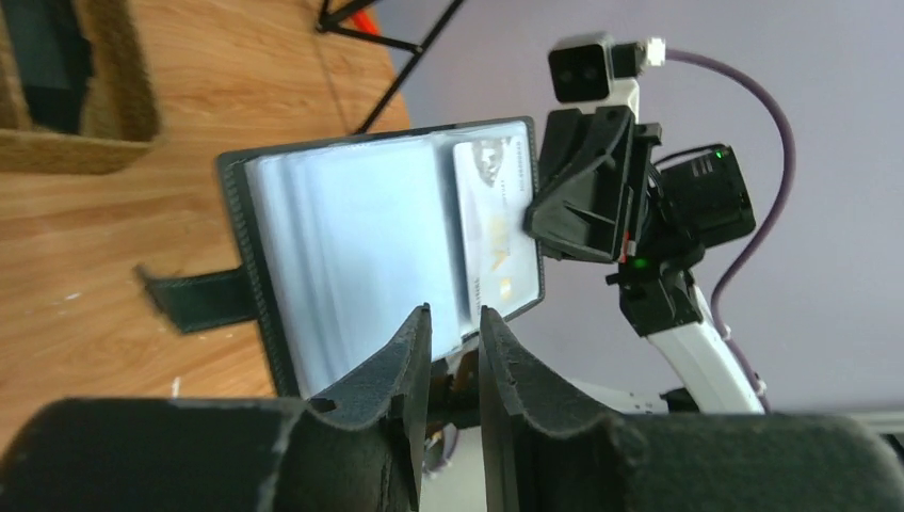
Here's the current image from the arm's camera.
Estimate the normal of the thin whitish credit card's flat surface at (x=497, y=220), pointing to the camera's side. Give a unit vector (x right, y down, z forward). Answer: x=0.62, y=0.12, z=-0.77
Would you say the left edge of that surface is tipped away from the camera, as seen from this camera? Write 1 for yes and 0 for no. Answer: 0
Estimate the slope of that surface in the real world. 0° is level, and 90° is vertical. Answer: 30°
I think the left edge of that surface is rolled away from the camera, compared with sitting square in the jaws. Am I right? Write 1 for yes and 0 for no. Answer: 0
